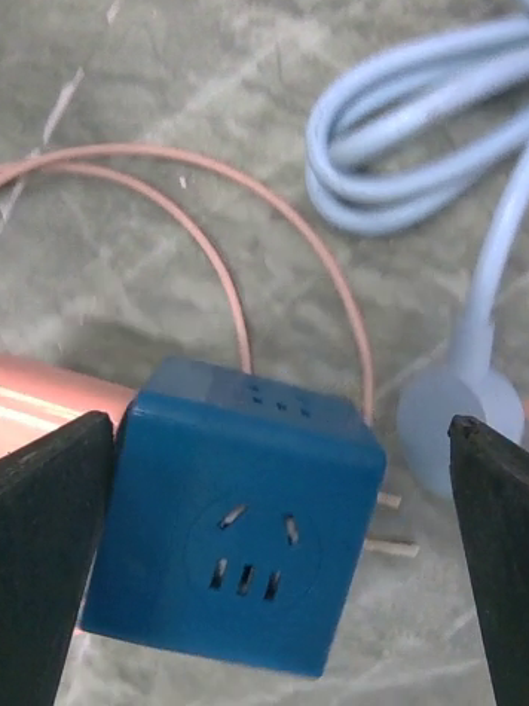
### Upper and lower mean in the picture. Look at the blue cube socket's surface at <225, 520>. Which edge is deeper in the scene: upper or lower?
Lower

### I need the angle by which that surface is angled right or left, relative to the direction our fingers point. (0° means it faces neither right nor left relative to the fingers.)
Left by 1 deg

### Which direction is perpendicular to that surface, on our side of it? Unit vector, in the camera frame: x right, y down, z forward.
x=-0.07, y=0.12, z=-0.99

